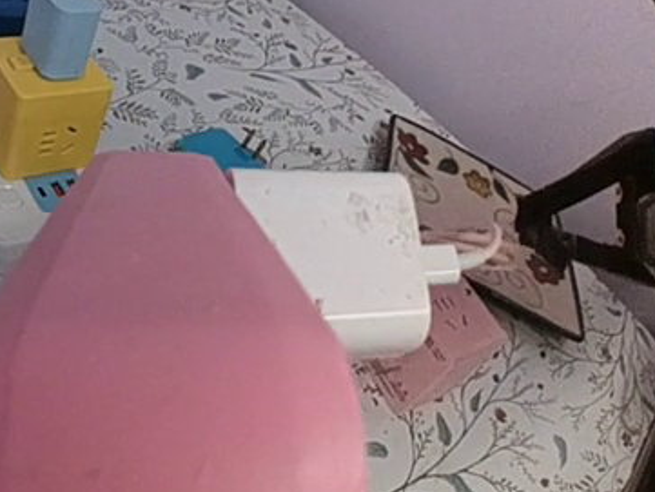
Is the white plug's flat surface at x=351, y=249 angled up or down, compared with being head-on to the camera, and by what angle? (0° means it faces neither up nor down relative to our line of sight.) 21° up
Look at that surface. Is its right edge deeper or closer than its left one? deeper
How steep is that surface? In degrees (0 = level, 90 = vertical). 26°
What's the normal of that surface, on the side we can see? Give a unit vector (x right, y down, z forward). [0.34, -0.34, -0.88]
